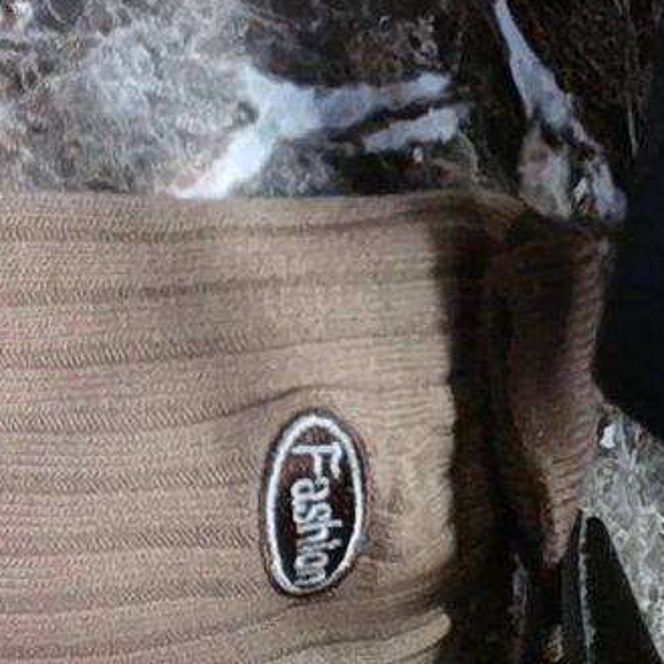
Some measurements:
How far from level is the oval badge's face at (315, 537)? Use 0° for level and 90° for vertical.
15 deg
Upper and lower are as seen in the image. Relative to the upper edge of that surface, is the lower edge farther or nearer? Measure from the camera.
Farther
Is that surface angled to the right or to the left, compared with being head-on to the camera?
Right
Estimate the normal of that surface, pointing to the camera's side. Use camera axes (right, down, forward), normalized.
[0.41, 0.36, -0.84]
